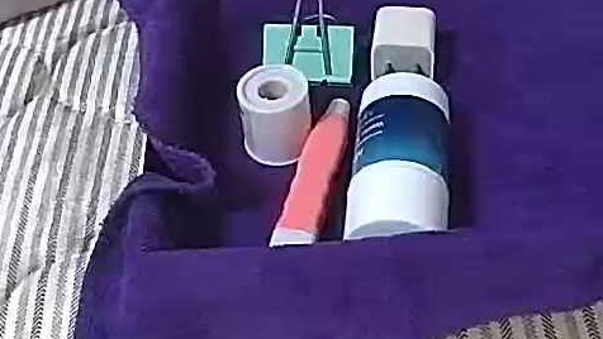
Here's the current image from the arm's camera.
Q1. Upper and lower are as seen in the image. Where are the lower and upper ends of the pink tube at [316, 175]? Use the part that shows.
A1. [292, 251] and [340, 99]

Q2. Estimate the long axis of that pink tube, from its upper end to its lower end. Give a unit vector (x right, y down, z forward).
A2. (-0.24, 0.70, -0.67)

